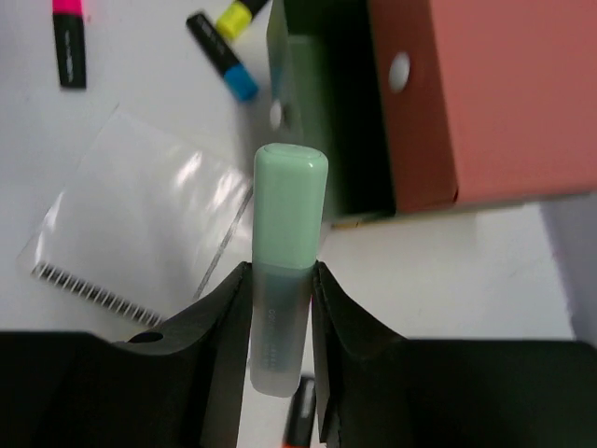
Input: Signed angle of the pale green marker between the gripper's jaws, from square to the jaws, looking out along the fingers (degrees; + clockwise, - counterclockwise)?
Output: 3
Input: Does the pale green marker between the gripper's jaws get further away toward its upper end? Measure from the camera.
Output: No
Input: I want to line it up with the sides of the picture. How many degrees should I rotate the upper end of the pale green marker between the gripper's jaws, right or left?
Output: Turn it left by 3 deg
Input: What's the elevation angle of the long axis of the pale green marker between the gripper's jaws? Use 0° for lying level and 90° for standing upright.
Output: 27 deg
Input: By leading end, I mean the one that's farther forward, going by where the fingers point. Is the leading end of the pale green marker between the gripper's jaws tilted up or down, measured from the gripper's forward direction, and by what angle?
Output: Up by 62 deg
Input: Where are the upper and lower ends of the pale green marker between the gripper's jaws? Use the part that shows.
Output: x=288, y=144 and x=277, y=395
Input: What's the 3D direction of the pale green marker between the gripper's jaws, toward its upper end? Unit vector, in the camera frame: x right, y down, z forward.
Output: [0.06, -0.93, -0.37]
